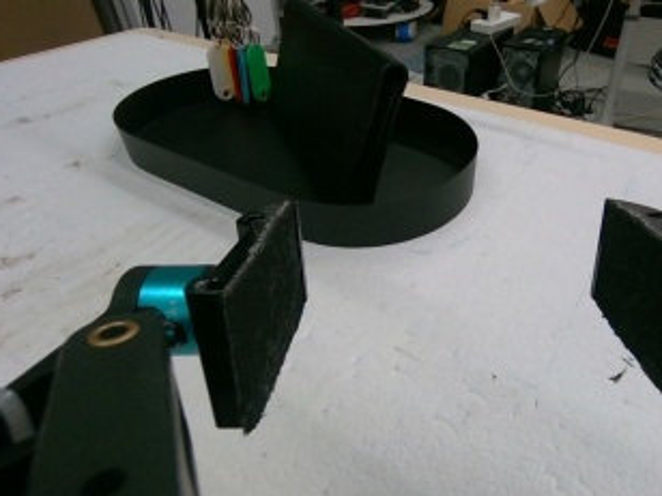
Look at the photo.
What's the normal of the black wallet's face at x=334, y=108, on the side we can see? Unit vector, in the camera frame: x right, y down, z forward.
[-0.91, -0.03, -0.41]
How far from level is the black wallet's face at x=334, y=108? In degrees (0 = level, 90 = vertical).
68°
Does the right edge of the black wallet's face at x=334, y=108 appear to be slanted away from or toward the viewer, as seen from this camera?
toward
